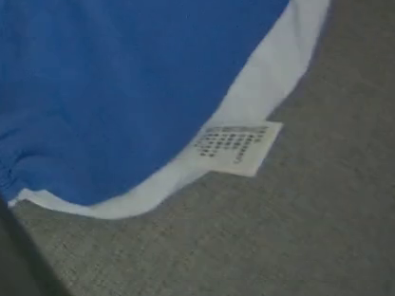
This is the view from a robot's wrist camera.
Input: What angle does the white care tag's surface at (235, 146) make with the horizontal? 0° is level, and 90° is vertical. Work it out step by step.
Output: Normal (right, down, forward): x=0.43, y=-0.24, z=-0.87
Up: x=0.21, y=-0.43, z=-0.88
Result: 17°
